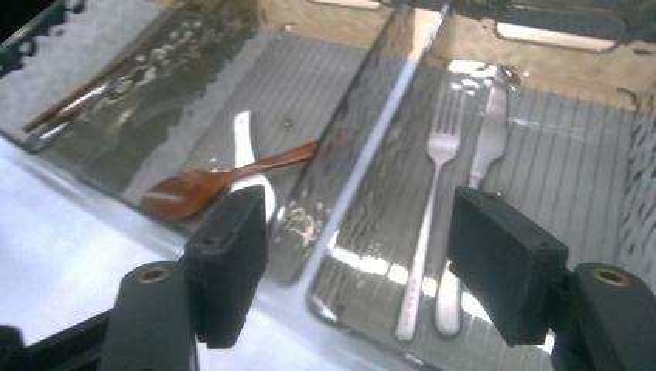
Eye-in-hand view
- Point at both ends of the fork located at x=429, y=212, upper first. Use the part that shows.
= x=453, y=84 and x=403, y=341
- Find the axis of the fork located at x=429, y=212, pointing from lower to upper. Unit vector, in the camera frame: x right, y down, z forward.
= (0.30, -0.87, 0.40)
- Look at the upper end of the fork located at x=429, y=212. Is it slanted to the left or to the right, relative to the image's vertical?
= Right
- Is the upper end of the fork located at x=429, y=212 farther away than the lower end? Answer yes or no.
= Yes
